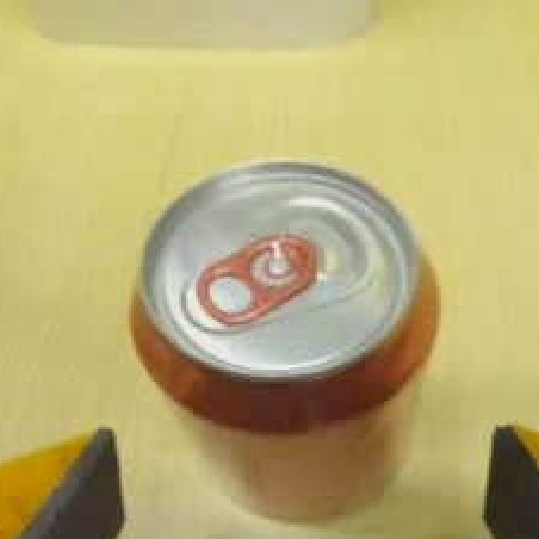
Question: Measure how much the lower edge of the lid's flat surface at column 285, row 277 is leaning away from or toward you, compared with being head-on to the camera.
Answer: 17 deg toward

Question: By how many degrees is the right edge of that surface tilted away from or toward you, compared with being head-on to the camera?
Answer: 4 deg toward

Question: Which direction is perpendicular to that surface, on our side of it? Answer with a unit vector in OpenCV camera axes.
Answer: (-0.08, -0.31, -0.95)

